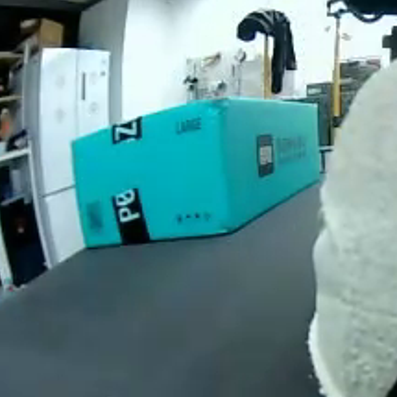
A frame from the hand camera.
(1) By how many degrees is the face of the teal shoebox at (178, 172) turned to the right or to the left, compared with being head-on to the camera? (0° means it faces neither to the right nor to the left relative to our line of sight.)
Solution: 34 deg left
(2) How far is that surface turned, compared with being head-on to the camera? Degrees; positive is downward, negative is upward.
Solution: 10
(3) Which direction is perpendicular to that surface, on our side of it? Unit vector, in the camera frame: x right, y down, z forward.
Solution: x=-0.51, y=0.21, z=-0.83
